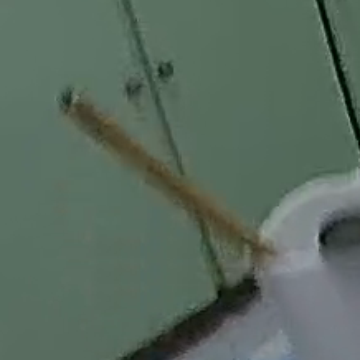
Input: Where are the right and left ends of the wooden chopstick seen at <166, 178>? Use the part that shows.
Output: <273, 258> and <62, 96>
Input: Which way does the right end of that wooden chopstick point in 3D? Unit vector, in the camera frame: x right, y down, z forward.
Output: (0.77, 0.56, 0.31)
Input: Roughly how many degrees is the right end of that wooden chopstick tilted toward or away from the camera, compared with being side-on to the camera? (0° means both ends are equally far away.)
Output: 18 degrees away
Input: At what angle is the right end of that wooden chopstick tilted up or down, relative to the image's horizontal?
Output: 38 degrees down
